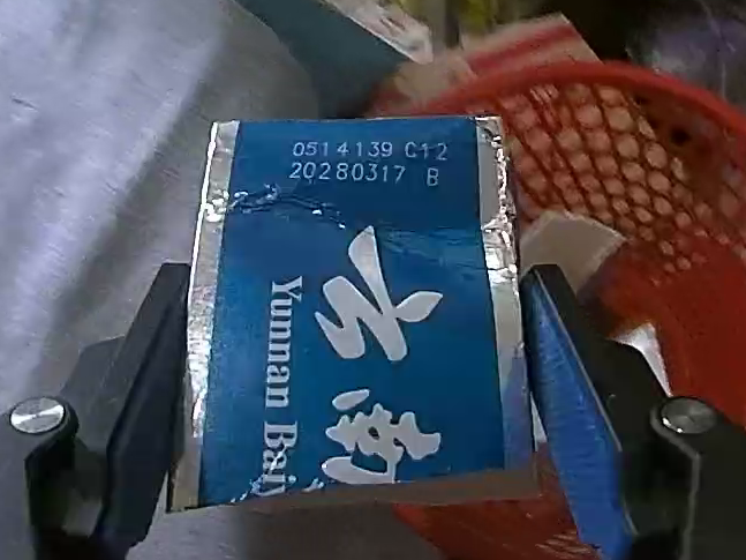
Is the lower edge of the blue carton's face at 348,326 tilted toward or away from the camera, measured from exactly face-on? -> Toward the camera
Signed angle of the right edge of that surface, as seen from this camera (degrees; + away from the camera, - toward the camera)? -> 2
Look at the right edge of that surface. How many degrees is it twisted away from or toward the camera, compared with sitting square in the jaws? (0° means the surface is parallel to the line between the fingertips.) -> Away from the camera by 1 degree
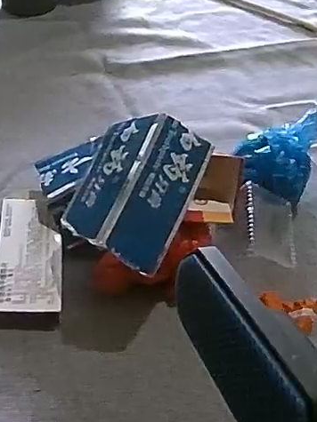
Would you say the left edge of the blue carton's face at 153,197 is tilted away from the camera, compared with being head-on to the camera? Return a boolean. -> False
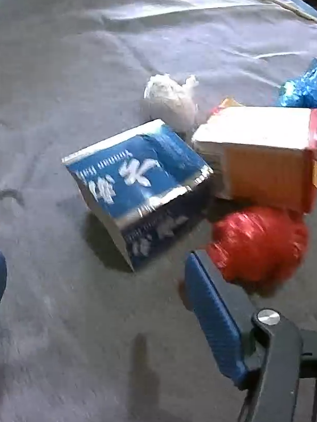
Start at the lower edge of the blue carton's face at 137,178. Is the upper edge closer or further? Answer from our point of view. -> Further
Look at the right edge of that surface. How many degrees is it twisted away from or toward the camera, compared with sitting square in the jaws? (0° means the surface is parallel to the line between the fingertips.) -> Toward the camera by 6 degrees
